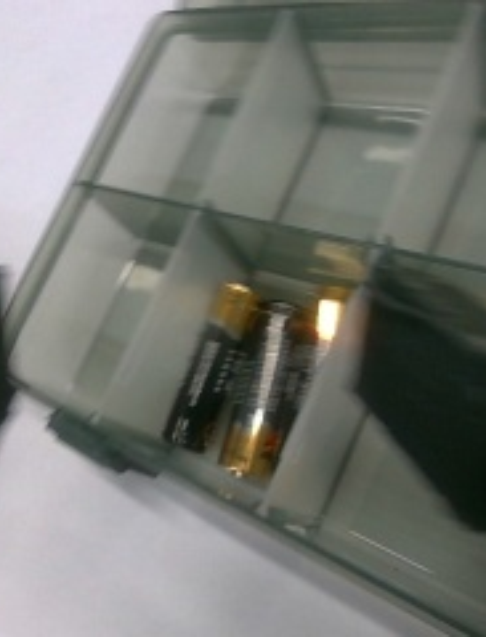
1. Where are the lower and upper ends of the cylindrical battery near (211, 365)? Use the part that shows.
(182, 447) and (240, 285)
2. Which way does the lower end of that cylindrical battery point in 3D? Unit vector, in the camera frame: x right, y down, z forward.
[-0.32, 0.93, -0.17]
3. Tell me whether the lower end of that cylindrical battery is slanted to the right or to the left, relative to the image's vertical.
To the left
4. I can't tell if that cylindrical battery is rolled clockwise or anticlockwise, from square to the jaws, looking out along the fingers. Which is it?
Clockwise
